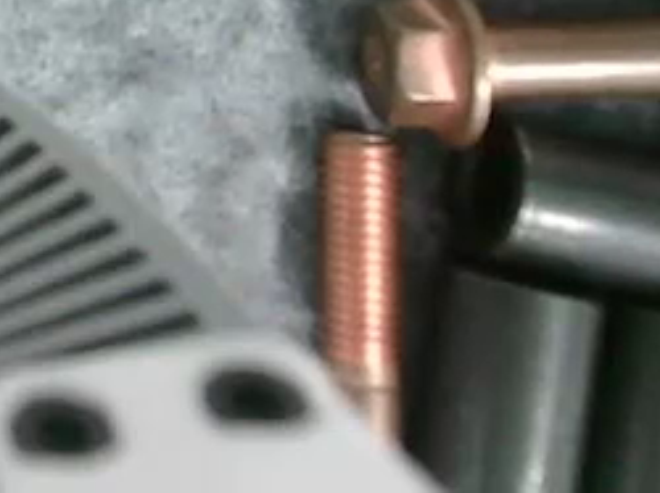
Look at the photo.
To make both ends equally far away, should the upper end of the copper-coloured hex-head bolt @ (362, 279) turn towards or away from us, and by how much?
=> Turn it away from us by 11 deg
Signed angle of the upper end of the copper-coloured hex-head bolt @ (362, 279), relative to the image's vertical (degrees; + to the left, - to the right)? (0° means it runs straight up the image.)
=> 2
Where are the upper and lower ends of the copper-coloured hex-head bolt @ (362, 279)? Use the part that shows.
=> (355, 132) and (367, 435)
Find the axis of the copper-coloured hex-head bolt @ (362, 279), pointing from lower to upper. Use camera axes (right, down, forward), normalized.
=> x=0.02, y=-0.98, z=-0.17
